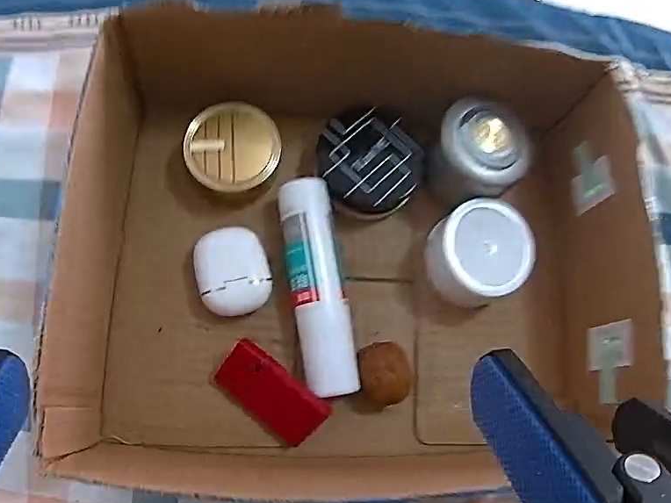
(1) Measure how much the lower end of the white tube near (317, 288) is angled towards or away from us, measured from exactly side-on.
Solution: Towards by 8 deg.
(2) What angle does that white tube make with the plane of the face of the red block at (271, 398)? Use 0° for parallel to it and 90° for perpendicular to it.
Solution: 12 deg.
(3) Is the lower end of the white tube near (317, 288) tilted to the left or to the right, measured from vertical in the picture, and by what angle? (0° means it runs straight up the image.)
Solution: Right by 10 deg.
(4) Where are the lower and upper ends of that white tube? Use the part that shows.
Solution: (336, 398) and (297, 178)
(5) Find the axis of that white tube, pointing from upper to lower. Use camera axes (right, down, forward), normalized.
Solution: (0.19, 0.96, -0.19)
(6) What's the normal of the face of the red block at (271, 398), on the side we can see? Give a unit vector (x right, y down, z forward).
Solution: (-0.18, 0.07, -0.98)
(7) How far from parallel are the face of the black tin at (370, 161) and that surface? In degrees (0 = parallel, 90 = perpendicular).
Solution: 27 deg.
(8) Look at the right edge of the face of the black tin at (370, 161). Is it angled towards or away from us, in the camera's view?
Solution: Away.
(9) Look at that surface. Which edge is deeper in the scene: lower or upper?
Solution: Upper.
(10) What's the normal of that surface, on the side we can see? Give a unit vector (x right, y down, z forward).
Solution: (0.14, -0.29, -0.95)
